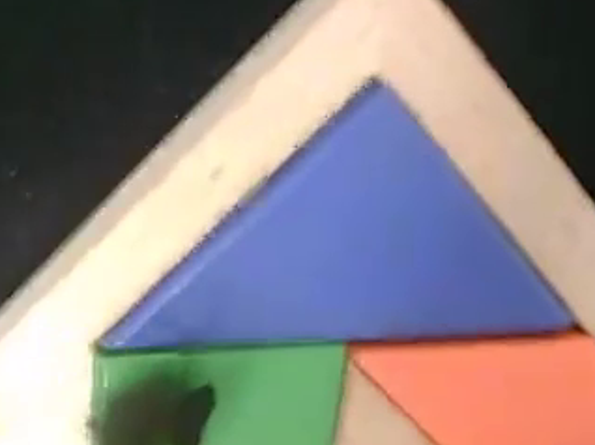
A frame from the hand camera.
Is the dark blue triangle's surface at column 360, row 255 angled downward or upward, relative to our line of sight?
Down.
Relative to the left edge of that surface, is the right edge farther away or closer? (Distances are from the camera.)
Farther away.
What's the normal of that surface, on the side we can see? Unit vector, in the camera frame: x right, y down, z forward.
x=0.31, y=0.37, z=-0.87
